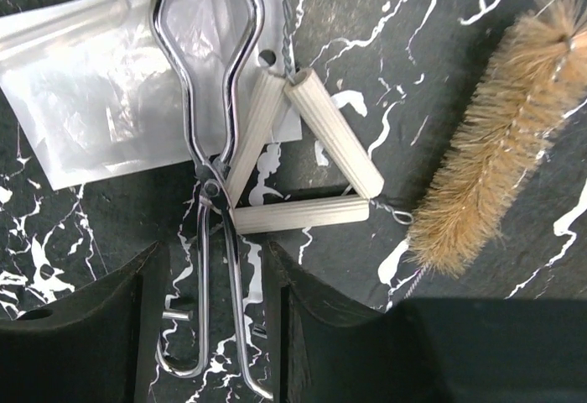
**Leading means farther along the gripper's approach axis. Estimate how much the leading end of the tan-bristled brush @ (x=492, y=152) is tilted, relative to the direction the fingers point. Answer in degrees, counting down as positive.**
-72

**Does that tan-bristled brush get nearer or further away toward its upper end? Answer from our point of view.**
nearer

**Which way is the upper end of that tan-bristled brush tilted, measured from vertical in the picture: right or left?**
right

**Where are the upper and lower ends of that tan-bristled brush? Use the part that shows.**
(x=574, y=0) and (x=430, y=270)

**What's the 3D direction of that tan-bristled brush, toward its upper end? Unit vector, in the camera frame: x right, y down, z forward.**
x=0.19, y=-0.85, z=-0.50

